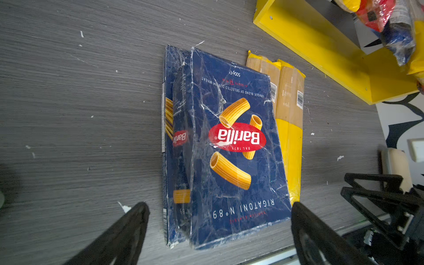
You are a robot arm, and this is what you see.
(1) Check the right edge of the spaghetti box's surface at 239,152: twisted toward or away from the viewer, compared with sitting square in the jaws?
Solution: away from the viewer
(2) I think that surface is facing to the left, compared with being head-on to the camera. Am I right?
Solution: no
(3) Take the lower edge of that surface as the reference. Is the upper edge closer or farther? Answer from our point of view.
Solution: farther
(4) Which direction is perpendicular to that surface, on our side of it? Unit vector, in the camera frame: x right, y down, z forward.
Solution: [0.45, -0.24, -0.86]
